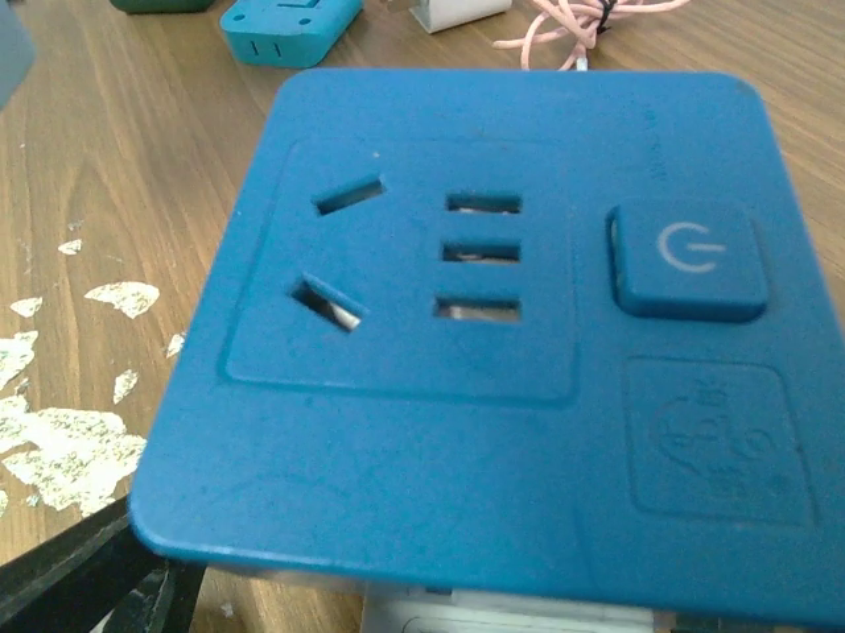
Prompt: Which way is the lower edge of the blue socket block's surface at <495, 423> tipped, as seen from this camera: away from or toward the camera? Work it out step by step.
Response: Normal (right, down, forward): (-0.07, -0.48, -0.87)
Result: Toward the camera

